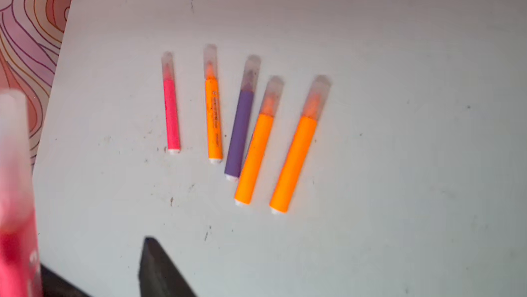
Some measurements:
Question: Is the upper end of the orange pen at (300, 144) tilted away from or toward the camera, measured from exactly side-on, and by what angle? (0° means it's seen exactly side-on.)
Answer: Away from the camera by 3°

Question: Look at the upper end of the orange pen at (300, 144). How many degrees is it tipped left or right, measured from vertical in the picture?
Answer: Right by 19°

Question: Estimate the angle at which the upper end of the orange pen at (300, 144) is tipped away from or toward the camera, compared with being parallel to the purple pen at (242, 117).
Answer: Toward the camera by 4°

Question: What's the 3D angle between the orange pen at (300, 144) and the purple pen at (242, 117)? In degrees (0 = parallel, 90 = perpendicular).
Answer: 10°

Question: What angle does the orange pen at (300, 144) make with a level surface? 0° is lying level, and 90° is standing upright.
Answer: 1°

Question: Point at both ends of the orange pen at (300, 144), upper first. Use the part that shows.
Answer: (324, 76) and (277, 211)

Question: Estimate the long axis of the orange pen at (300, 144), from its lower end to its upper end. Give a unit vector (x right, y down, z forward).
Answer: [0.35, -0.94, 0.01]

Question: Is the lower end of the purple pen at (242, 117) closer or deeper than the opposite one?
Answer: Closer

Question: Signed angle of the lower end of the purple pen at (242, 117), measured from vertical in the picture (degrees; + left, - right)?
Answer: 10

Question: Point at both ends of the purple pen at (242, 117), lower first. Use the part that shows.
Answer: (231, 179) and (253, 55)

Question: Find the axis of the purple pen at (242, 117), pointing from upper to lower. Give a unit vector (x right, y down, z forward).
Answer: [-0.21, 0.97, -0.08]

